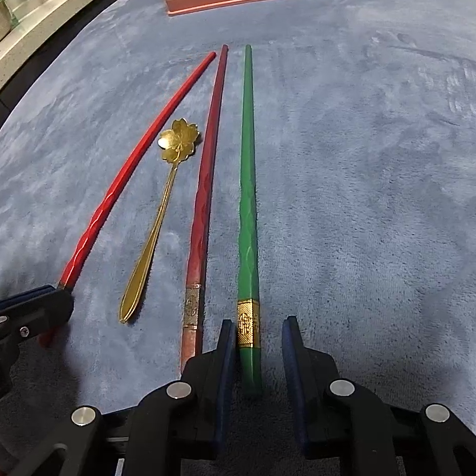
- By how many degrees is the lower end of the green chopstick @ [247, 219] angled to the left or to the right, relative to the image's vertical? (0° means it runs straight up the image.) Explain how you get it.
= Ends: lower [250, 395]; upper [248, 45]
Result: 0 deg.
